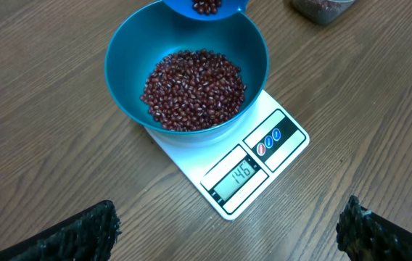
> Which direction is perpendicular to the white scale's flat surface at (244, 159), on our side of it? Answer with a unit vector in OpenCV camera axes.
(-0.02, -0.28, -0.96)
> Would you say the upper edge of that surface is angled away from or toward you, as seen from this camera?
away
